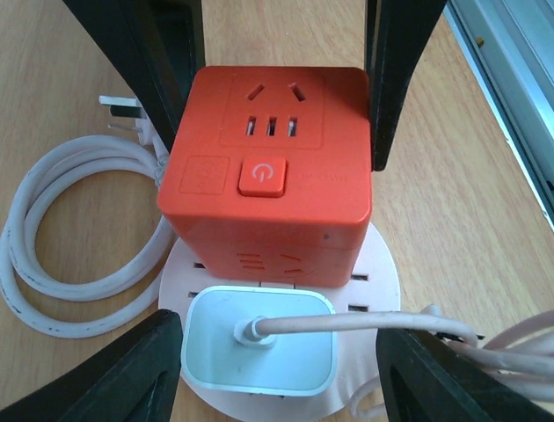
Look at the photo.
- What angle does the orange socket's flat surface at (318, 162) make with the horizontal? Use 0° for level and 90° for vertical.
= 2°
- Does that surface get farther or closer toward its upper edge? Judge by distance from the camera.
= farther
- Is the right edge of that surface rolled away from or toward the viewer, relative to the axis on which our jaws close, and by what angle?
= toward by 4°
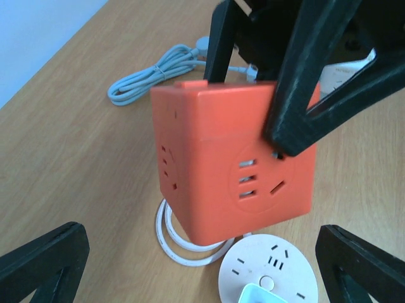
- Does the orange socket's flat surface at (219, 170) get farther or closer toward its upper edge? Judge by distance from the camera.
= closer
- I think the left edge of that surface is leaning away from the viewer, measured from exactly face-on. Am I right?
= nope
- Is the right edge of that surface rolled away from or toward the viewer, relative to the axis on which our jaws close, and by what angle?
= away by 22°
